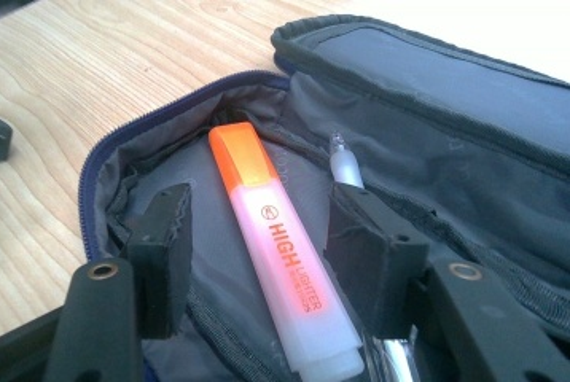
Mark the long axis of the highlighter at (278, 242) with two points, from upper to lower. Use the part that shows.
(227, 122) and (337, 381)
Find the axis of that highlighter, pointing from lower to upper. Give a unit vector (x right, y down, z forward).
(-0.37, -0.76, 0.53)
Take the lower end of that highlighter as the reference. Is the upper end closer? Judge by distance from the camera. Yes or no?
No.
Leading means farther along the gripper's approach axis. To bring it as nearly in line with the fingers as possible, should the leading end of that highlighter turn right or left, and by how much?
Turn it 20 degrees right.
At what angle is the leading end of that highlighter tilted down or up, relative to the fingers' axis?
35 degrees up.
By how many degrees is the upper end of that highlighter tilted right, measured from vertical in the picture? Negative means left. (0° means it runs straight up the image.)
-23
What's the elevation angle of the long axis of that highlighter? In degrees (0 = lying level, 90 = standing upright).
0 degrees.
